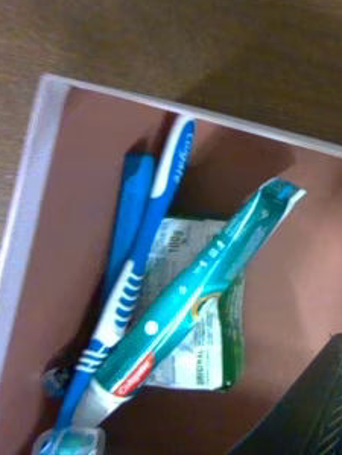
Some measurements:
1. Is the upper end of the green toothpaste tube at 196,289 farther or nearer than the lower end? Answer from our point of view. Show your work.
Ends: upper 290,181; lower 76,426
Axis, lower to upper (right, down, forward): [0.60, -0.75, -0.29]
Result: Nearer.
